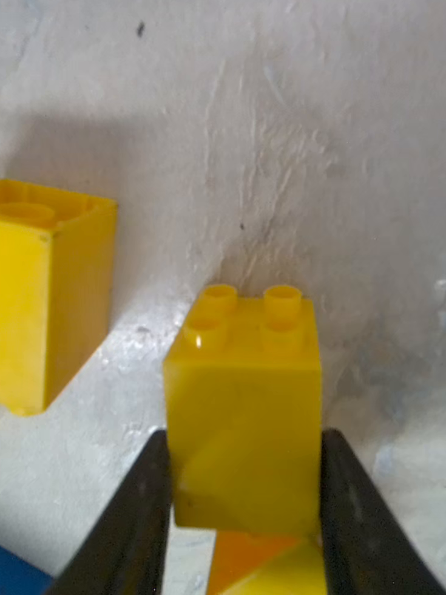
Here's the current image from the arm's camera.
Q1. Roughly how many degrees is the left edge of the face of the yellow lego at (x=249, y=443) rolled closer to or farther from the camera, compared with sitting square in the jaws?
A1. farther by 6 degrees

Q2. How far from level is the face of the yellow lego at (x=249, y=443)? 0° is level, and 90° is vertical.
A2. 4 degrees

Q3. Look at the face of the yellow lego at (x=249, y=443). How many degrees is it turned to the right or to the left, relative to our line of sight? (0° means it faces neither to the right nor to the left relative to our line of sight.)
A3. left by 7 degrees

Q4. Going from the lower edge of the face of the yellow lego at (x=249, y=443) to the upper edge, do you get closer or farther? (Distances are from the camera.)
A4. closer

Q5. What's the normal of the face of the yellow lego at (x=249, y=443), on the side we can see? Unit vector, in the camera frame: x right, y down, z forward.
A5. (-0.15, 0.33, -0.93)

